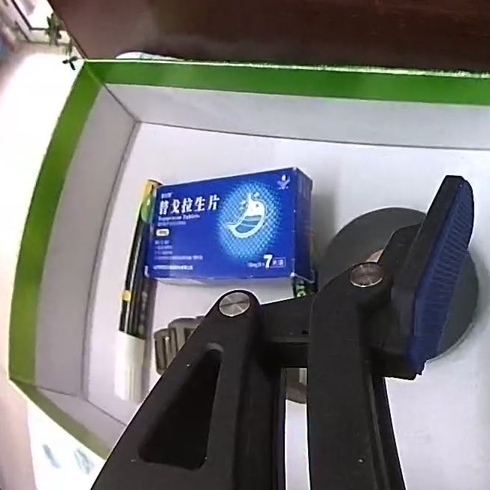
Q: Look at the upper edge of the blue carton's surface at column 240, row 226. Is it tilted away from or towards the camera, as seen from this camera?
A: away
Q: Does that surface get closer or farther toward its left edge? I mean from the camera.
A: farther
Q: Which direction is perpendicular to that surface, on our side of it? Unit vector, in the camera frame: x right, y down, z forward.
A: x=-0.60, y=-0.26, z=-0.75
